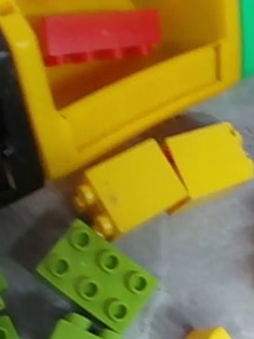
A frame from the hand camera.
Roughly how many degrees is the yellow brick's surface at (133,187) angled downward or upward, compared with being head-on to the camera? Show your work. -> Normal (right, down, forward): (0.27, -0.31, -0.91)
Result: 17 deg up
